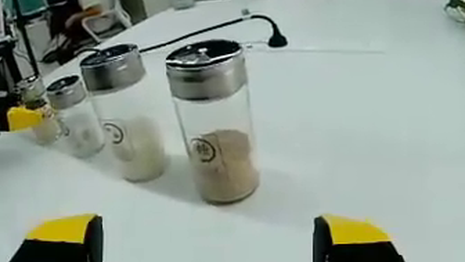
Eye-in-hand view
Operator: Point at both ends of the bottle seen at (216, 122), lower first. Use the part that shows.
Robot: (230, 203) and (201, 41)
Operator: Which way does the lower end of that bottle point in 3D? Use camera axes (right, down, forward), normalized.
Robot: [0.12, 0.82, 0.56]
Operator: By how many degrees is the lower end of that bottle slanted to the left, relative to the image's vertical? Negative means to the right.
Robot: -10
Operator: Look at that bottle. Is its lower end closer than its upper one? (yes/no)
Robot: no
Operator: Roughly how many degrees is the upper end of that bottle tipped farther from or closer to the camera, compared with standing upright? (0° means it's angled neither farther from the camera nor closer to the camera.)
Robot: 1 degree farther from the camera
